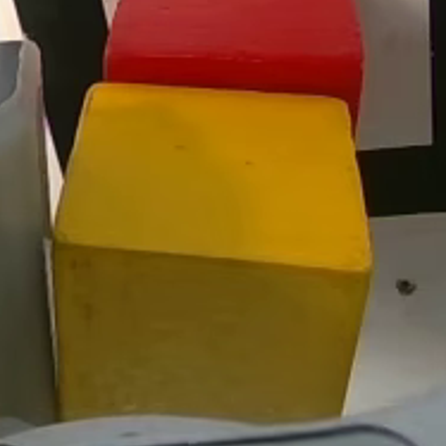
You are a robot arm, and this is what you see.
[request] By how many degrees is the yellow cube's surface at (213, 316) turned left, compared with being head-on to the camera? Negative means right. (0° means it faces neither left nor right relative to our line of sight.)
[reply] 4
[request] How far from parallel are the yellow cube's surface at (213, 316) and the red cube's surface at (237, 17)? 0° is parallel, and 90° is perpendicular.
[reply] 84 degrees
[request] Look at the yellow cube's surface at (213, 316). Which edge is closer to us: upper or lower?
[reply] upper
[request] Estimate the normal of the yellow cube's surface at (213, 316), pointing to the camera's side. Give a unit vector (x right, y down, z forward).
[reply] [-0.03, 0.56, -0.83]
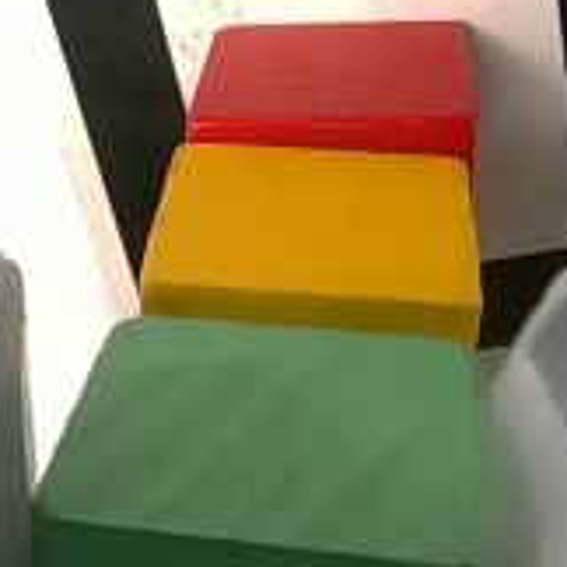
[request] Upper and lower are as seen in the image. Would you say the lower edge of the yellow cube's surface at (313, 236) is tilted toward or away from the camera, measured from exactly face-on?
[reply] toward
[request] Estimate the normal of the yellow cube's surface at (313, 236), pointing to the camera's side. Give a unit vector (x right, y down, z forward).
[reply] [0.03, -0.84, -0.54]
